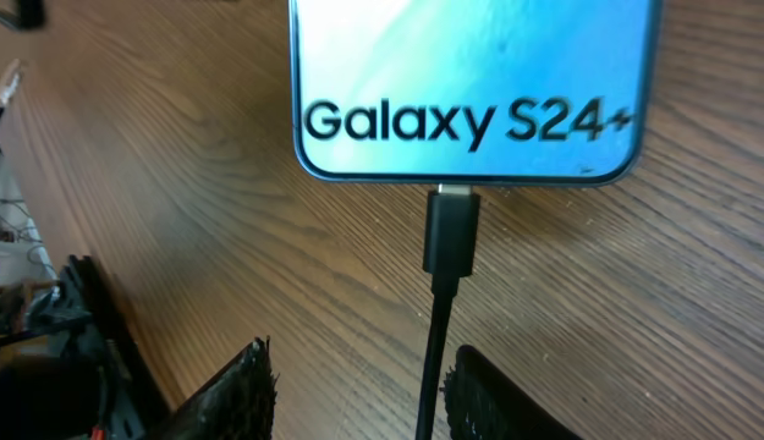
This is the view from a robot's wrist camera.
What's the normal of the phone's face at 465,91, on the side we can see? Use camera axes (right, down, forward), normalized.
(-0.14, 0.22, -0.97)
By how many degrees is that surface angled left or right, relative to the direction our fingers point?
9 degrees left
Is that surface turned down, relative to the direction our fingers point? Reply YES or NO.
NO
